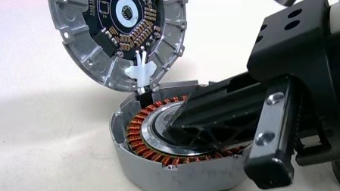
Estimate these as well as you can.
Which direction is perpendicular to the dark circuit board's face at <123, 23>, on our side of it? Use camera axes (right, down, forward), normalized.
(0.65, 0.18, -0.74)
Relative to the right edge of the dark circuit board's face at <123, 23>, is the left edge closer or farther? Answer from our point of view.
closer
